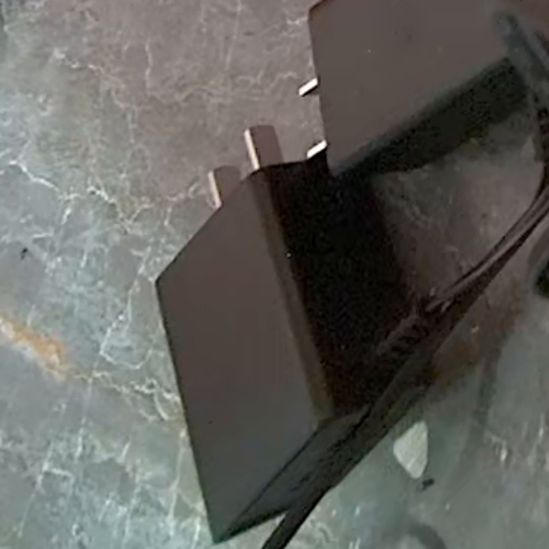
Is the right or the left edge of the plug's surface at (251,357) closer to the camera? Right
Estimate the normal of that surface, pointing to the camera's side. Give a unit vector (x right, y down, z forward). (-0.84, 0.05, -0.55)
